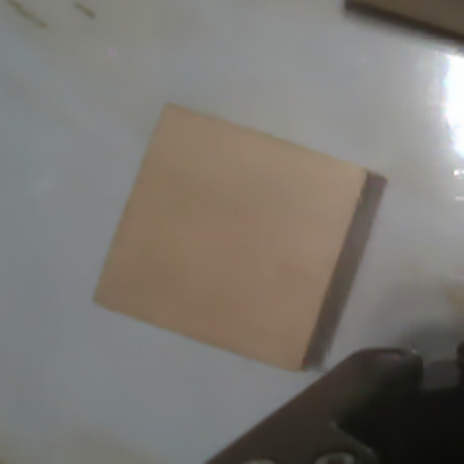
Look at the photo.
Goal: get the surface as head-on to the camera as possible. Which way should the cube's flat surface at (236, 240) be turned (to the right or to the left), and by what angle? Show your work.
Normal (right, down, forward): [-0.27, 0.02, -0.96]
Result: turn it 15 degrees right
